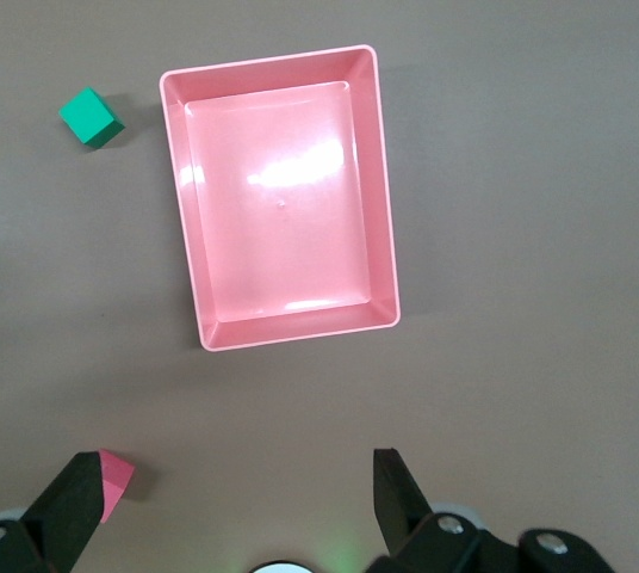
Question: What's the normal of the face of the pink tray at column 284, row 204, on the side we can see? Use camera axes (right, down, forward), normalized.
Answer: [0.12, 0.17, -0.98]

